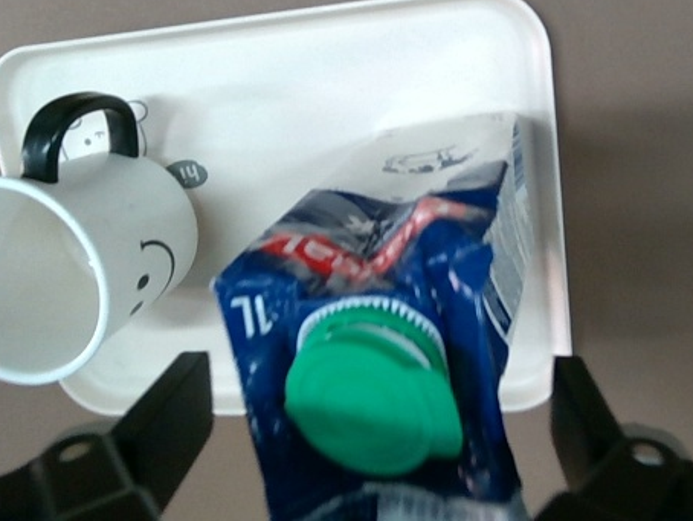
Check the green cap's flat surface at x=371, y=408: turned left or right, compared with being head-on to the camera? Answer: left
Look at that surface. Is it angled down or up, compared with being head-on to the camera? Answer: down
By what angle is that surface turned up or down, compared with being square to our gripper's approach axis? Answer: down by 7 deg
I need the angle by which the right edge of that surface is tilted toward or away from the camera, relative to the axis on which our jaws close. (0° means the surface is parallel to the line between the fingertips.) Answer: toward the camera by 10 deg
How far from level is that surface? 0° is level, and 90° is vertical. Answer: 2 deg
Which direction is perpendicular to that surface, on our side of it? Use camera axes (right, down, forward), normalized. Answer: [-0.29, 0.39, -0.87]
